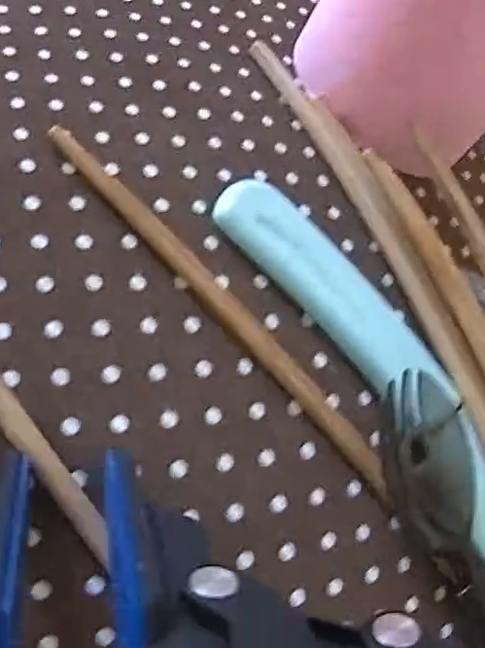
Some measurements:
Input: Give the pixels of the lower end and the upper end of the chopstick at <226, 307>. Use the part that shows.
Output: <391, 493> and <49, 130>
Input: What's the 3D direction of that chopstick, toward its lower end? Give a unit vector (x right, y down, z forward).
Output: (0.69, 0.72, 0.02)
